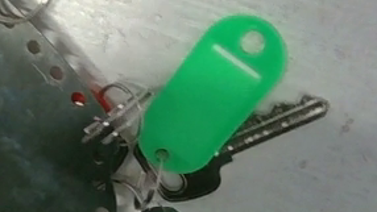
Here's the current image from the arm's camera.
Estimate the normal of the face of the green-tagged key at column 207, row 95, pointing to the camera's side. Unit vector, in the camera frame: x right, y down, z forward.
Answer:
[-0.16, 0.28, -0.95]
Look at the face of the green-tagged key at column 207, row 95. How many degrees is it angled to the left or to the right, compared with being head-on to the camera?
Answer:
8° to the left
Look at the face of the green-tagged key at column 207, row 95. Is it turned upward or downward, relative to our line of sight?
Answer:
downward
